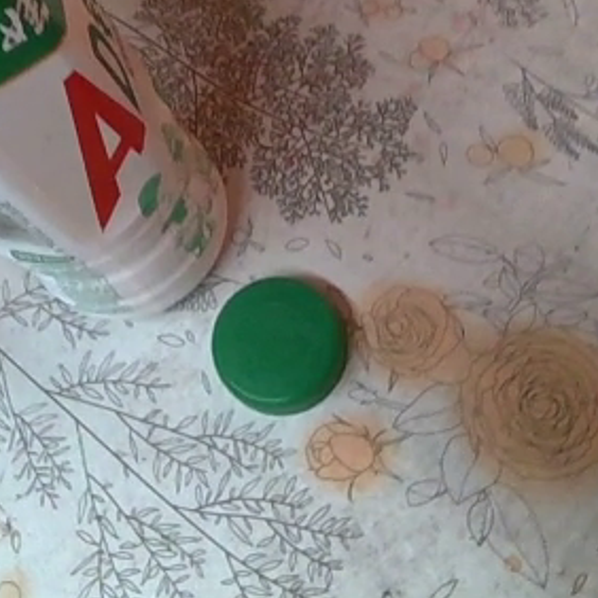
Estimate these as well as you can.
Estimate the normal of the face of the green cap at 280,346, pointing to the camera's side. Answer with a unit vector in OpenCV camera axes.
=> x=-0.14, y=-0.24, z=-0.96
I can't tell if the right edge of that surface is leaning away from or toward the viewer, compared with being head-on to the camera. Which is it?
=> Toward.
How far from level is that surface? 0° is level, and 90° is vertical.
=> 4 degrees.
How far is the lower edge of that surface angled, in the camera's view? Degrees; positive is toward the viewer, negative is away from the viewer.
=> 11
